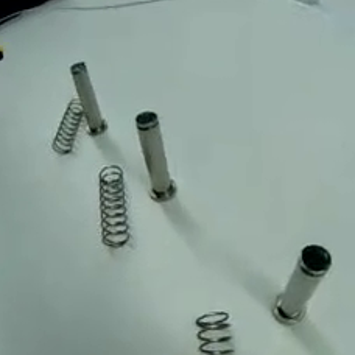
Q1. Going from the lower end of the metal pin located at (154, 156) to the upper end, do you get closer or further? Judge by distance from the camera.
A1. Closer.

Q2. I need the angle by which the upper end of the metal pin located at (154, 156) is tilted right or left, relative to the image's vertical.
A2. Left by 14 degrees.

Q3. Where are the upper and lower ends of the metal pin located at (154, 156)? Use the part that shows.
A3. (144, 112) and (166, 199)

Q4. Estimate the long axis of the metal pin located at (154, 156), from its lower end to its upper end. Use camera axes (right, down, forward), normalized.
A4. x=-0.13, y=-0.64, z=-0.76

